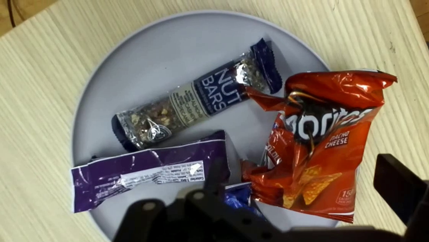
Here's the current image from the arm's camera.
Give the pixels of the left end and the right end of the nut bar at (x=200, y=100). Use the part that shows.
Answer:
(x=119, y=142) and (x=276, y=60)
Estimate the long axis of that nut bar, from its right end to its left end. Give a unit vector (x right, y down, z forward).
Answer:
(-0.88, 0.45, 0.16)
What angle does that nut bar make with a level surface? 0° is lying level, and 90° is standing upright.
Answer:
1 degree.
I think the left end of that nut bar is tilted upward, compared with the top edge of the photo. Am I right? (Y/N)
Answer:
N
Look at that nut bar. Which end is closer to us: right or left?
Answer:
The right end.
